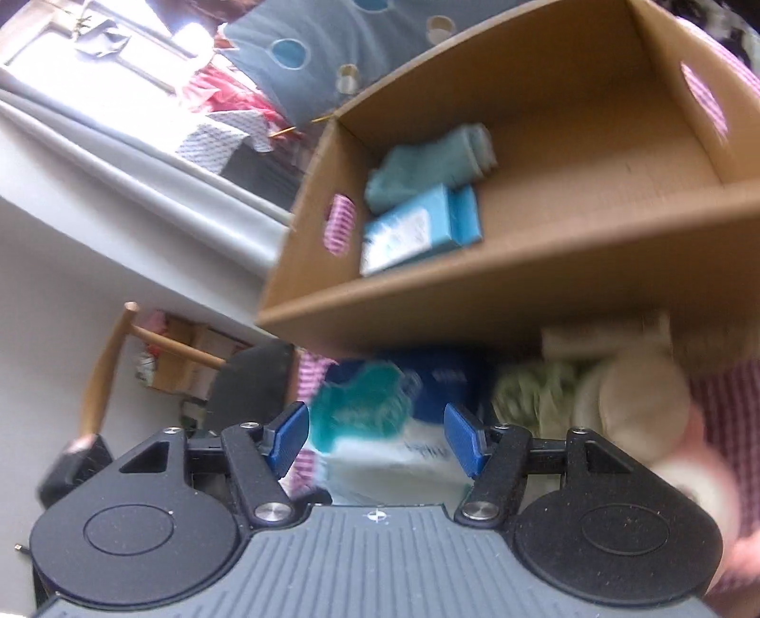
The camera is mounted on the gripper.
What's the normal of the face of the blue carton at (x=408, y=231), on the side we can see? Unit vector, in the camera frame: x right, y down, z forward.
[-0.66, -0.44, -0.61]
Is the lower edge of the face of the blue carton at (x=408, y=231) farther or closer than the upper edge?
closer
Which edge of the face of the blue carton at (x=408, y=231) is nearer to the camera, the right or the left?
the right edge
